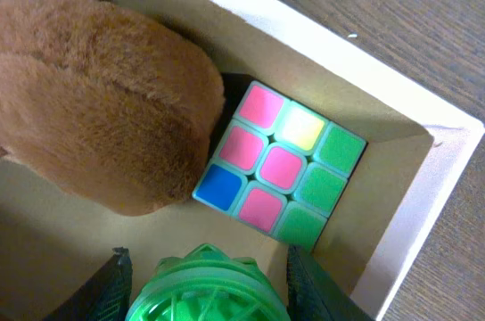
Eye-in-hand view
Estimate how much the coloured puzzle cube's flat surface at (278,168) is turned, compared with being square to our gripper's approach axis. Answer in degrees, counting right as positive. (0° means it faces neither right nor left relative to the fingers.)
1
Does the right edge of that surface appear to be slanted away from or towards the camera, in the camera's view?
away
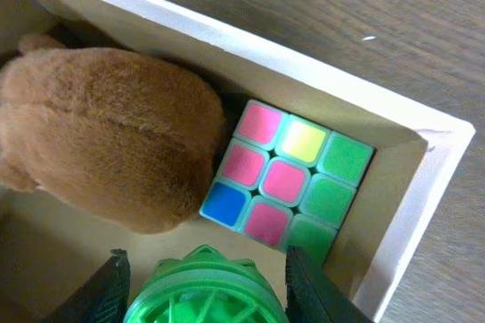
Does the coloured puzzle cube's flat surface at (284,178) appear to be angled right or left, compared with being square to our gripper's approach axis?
left
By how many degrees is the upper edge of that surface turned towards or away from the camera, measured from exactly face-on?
1 degree away
